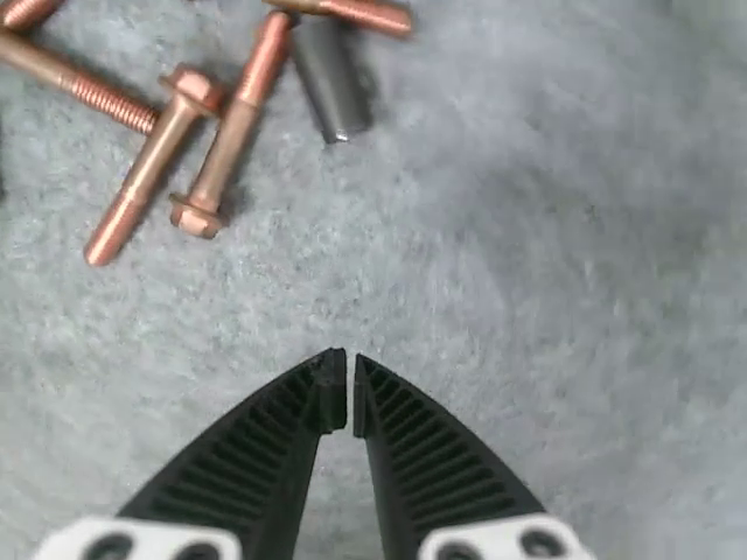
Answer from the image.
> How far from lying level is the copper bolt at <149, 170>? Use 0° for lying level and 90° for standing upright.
5°
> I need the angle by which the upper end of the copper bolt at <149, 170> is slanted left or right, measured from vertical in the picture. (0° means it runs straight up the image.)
30° right
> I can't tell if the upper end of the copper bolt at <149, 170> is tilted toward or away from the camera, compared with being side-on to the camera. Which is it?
toward
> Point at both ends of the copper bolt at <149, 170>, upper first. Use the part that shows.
<204, 76> and <93, 265>
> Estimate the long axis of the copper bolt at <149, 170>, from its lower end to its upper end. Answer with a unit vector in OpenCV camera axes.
(0.59, -0.75, -0.28)
